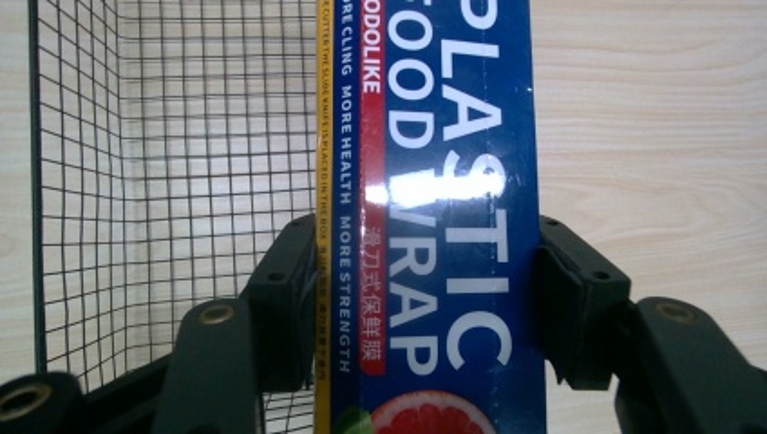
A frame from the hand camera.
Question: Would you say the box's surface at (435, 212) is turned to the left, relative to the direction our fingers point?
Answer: Nope.

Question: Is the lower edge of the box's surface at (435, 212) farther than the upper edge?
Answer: Nope.

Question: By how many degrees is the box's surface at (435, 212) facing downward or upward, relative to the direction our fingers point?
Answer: Up by 27°.

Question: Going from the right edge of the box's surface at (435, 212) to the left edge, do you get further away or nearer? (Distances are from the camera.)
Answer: Nearer.

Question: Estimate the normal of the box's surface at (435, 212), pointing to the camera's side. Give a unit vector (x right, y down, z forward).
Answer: [0.16, -0.16, -0.97]

